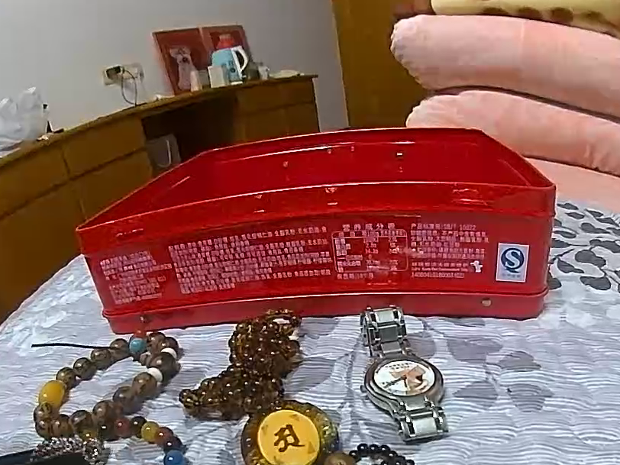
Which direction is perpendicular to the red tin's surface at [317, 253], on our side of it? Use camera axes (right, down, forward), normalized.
(-0.16, 0.32, -0.94)
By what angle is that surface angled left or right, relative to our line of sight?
9 deg left
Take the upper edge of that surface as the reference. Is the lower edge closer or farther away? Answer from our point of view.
Farther away
